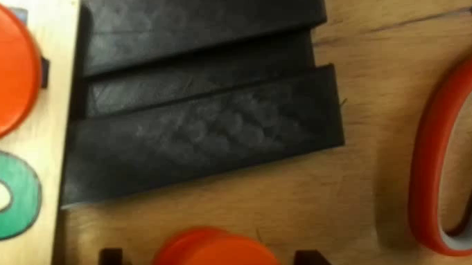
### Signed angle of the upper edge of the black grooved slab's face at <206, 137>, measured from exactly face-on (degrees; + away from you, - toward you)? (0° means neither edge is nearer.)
-1

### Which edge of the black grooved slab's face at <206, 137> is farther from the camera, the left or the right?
Right.

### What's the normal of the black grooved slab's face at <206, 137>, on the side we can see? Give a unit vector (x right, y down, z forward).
x=0.25, y=0.01, z=-0.97

